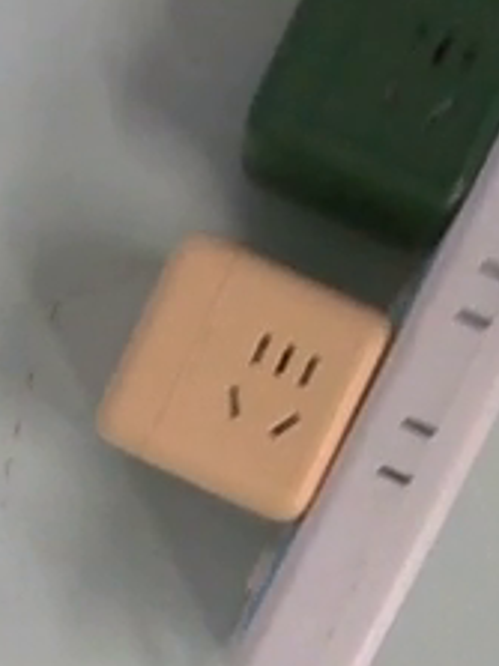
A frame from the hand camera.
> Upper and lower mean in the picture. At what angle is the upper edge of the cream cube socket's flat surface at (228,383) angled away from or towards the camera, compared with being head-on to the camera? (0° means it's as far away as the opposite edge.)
Away by 5 degrees.
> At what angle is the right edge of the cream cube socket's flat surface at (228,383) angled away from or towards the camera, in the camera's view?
Away by 2 degrees.
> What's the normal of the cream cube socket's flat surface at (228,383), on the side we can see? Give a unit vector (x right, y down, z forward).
x=0.06, y=-0.12, z=-0.99
